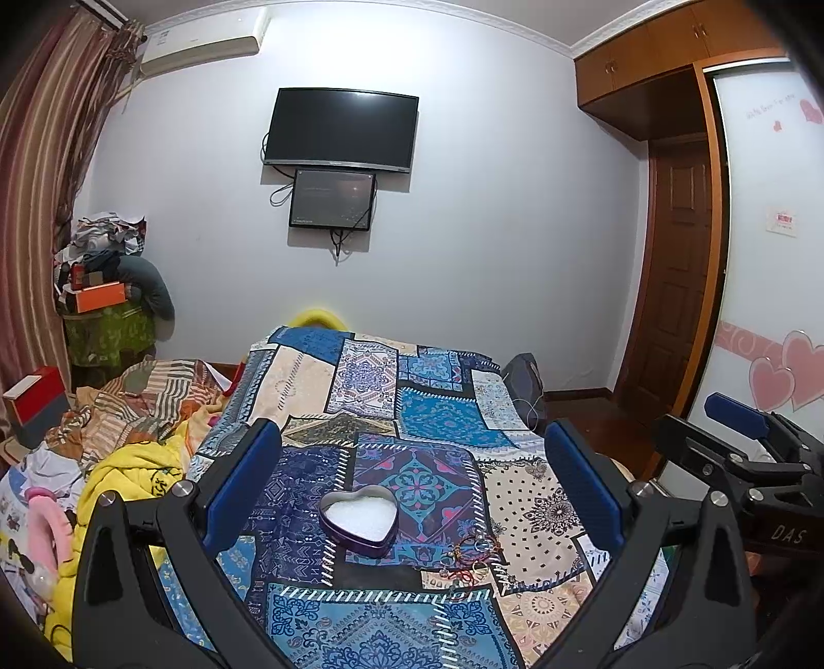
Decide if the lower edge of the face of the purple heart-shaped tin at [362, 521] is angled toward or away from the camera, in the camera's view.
toward the camera
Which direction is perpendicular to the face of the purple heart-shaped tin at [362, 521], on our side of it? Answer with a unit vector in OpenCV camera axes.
[0.00, -0.97, -0.25]
